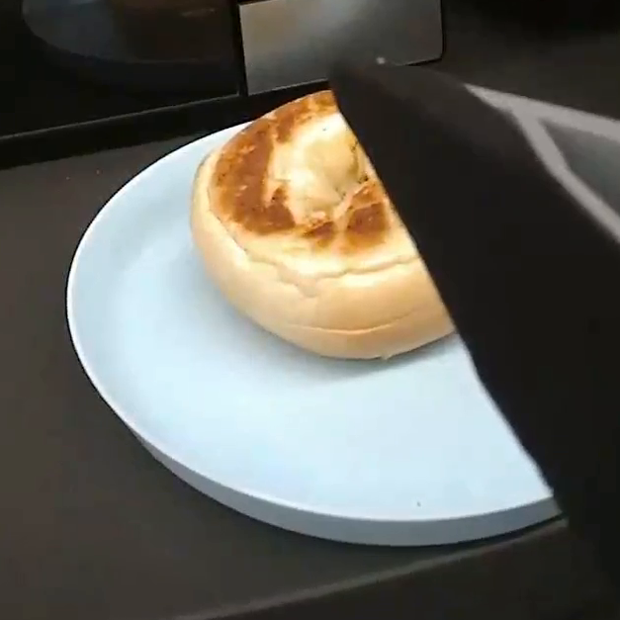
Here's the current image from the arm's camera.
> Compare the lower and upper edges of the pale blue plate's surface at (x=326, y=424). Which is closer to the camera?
Lower
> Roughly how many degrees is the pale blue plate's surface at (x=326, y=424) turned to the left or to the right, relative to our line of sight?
1° left
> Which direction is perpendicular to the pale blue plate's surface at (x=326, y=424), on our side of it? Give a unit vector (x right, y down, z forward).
(-0.02, -0.76, -0.64)
